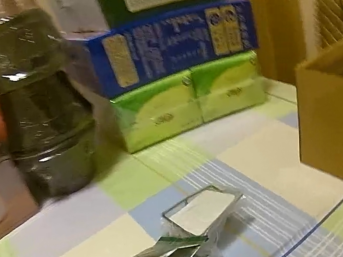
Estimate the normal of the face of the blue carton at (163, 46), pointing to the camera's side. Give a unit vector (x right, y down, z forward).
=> [0.48, 0.30, -0.82]
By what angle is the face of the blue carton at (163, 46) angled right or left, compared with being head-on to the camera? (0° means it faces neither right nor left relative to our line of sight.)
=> 28 degrees right.
